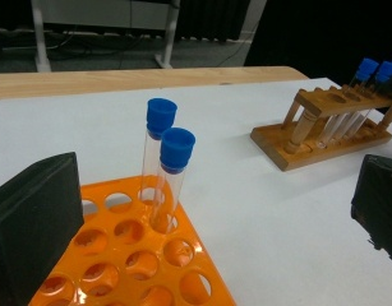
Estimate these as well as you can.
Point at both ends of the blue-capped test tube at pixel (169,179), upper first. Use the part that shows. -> (180,128) and (159,232)
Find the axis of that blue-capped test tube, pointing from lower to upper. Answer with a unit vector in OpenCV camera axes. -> x=0.20, y=-0.74, z=-0.64
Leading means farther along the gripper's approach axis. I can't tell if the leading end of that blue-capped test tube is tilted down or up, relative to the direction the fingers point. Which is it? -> down
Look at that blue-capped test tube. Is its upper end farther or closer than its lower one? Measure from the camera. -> closer
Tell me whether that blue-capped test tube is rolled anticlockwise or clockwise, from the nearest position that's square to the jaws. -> clockwise
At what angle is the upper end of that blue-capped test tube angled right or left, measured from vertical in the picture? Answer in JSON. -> {"direction": "right", "degrees": 11}
